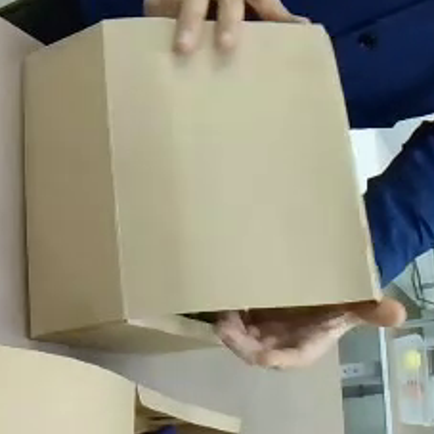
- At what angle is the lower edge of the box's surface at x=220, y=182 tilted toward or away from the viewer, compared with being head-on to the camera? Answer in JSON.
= {"direction": "toward", "degrees": 16}
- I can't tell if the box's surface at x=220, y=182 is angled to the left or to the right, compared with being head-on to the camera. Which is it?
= Right.
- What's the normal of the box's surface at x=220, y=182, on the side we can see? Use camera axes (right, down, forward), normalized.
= (0.13, -0.23, -0.96)
